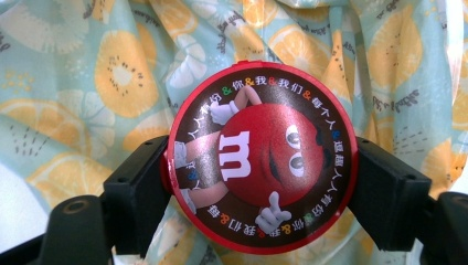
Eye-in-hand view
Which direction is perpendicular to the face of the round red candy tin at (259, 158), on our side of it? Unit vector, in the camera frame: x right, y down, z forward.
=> x=0.01, y=-0.02, z=-1.00
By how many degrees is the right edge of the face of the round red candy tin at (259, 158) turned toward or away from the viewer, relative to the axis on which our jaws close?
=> 0 degrees.
